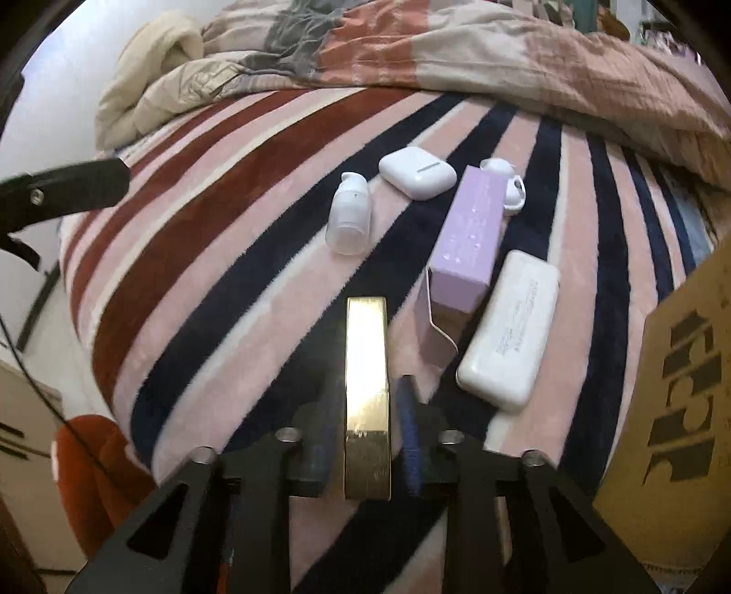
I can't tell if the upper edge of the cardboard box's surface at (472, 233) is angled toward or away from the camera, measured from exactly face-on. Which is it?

away from the camera

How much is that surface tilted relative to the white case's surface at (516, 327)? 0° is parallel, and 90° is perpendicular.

6 degrees

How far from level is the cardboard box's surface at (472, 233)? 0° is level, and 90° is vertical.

4 degrees

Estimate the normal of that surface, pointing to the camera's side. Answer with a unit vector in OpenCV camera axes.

(-0.13, -0.53, -0.84)

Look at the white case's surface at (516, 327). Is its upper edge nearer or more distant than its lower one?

more distant

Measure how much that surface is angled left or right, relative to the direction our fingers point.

left by 4 degrees

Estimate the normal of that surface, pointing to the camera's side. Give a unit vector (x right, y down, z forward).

(-0.04, -0.49, -0.87)

